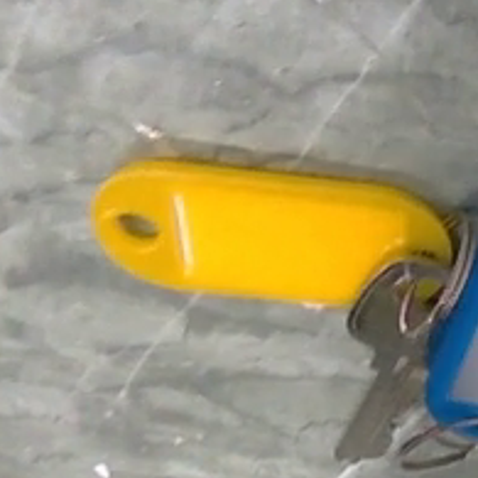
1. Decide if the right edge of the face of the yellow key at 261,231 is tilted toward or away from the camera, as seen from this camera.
Toward the camera.
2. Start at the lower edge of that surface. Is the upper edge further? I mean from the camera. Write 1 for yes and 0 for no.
0
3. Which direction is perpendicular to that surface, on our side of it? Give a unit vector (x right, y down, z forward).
[-0.24, 0.64, -0.73]
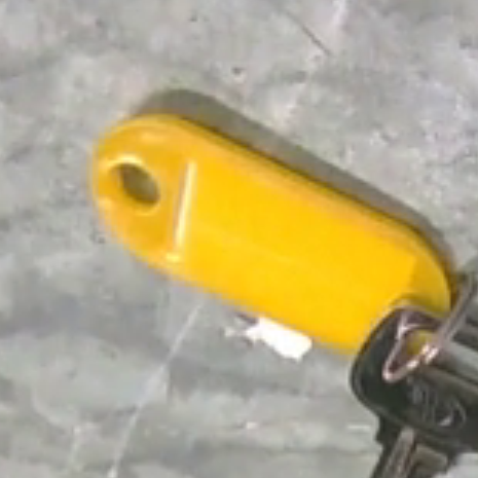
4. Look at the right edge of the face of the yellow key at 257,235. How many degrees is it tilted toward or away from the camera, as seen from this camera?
23° toward the camera.
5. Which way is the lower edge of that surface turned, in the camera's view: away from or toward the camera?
Away from the camera.
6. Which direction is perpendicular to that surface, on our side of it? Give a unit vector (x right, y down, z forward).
[-0.37, 0.40, -0.84]
